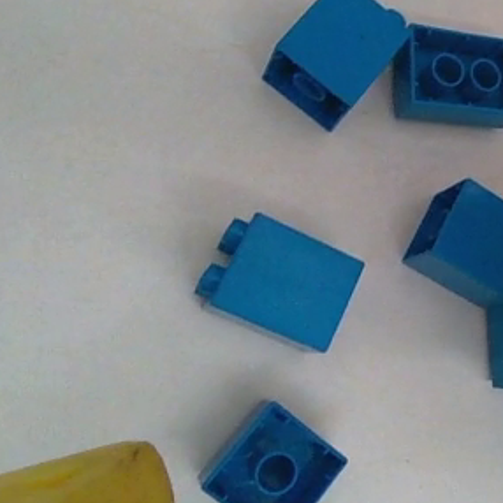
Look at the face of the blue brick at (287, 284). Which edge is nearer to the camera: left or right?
The left edge.
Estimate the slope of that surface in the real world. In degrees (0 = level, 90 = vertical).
0°.
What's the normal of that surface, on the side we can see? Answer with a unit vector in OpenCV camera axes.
(0.13, -0.12, -0.98)
